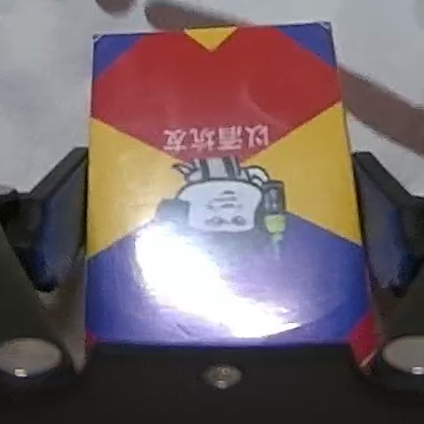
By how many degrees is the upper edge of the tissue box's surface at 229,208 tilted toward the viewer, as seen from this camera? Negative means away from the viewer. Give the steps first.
Normal (right, down, forward): (-0.06, -0.33, -0.94)
Result: -19
